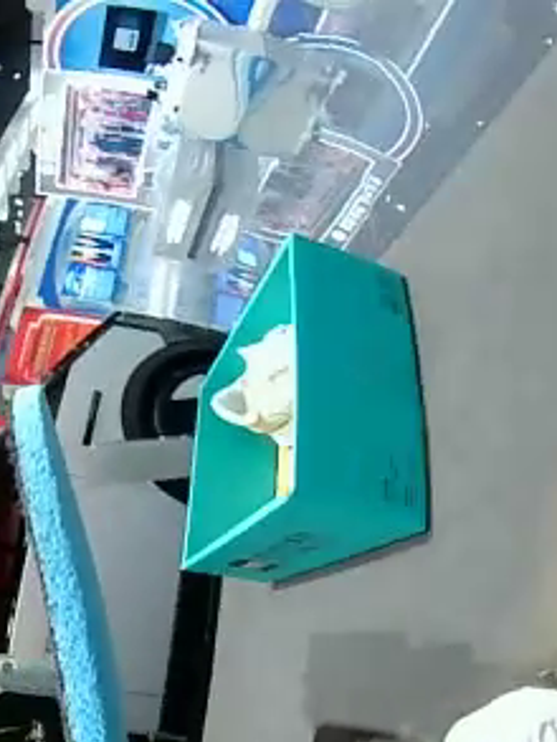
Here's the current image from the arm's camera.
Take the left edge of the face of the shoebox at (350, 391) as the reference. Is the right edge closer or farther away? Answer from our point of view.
farther away
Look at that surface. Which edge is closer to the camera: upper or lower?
lower
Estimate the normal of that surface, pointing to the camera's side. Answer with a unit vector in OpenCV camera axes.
x=0.42, y=-0.48, z=-0.77
